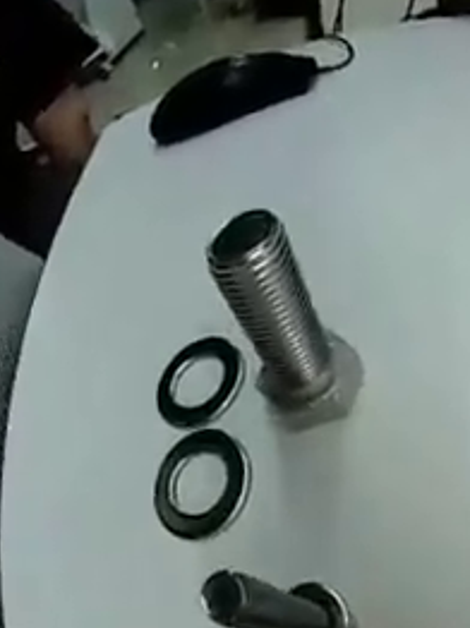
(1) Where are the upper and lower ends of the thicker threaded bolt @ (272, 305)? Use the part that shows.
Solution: (232, 218) and (315, 393)
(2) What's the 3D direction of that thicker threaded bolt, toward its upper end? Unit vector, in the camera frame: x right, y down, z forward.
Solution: (-0.40, -0.66, -0.64)
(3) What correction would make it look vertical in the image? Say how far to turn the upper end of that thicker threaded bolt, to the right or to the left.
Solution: Turn it 25° right
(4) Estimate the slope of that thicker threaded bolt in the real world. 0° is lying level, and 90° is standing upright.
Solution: 87°
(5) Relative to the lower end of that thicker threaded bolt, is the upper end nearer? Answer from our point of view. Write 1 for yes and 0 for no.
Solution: 1
